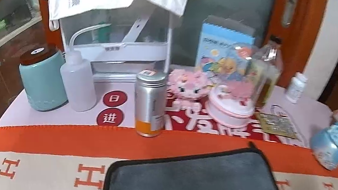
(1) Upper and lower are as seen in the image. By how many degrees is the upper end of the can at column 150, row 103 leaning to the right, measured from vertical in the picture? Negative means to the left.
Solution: 4
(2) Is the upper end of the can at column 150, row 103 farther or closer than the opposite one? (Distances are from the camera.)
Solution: closer
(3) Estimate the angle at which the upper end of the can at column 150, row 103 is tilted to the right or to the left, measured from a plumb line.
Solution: right by 1 degree
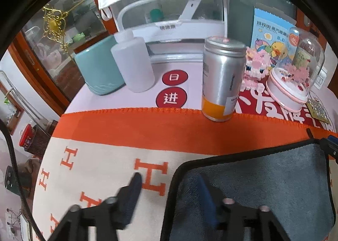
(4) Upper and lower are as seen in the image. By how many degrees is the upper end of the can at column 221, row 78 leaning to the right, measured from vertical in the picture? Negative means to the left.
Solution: 7
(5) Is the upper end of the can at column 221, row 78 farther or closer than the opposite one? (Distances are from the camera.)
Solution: closer
